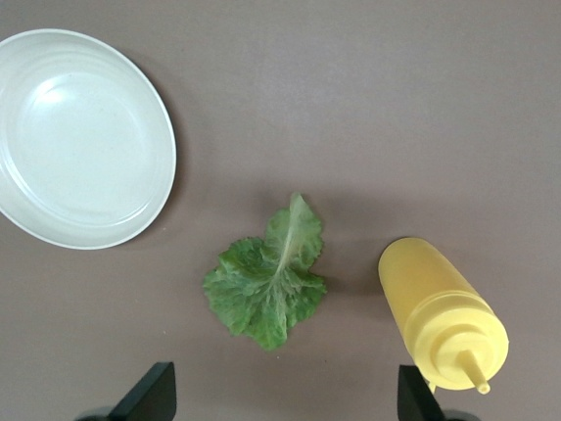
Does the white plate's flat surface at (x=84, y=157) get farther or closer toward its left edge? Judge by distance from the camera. Farther.
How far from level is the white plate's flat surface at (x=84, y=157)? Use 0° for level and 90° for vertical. 1 deg.
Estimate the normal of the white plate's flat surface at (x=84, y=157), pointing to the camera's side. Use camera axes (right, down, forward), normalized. [-0.09, 0.20, -0.98]
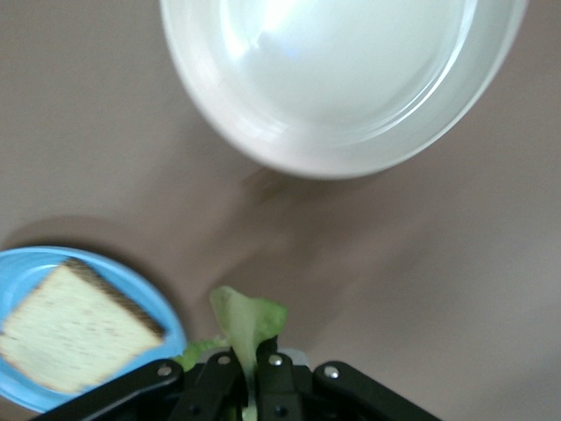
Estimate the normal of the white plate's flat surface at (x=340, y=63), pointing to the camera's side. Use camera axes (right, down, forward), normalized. [0.01, 0.38, -0.92]
